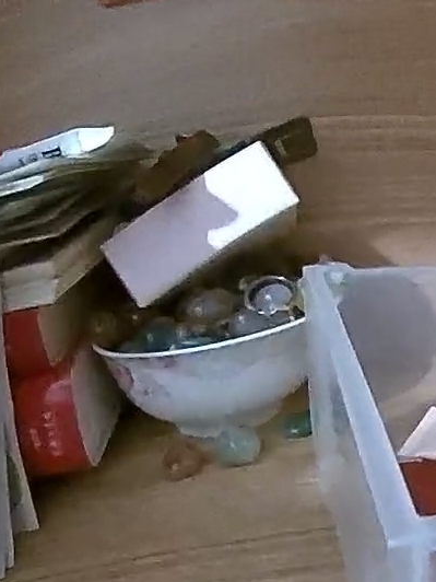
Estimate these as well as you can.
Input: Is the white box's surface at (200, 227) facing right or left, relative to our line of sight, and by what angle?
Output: 6 degrees left
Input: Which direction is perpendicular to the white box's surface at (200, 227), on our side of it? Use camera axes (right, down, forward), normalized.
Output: [-0.07, -0.03, -1.00]
